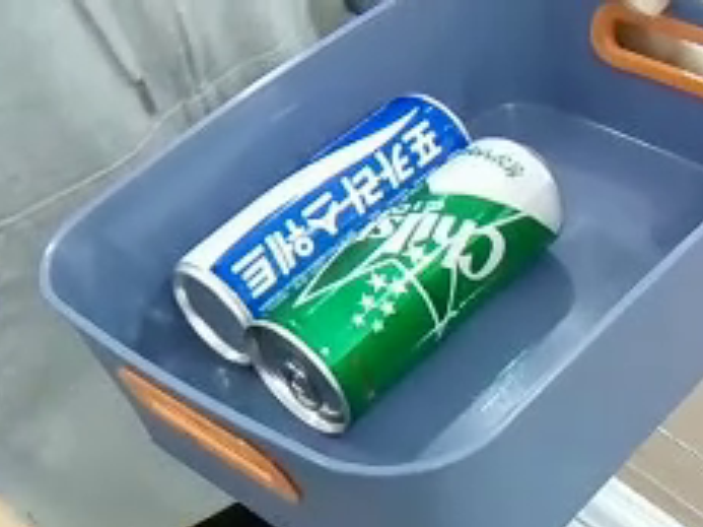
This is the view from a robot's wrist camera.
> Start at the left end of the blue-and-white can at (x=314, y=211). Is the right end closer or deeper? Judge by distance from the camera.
deeper
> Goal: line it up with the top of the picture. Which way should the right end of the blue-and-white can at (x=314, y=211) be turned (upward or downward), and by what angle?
turn it downward by 39°
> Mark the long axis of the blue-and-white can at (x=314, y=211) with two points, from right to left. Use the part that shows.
(x=449, y=108) and (x=184, y=321)
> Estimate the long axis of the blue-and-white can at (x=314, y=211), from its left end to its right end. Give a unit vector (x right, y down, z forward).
x=0.67, y=-0.58, z=0.46
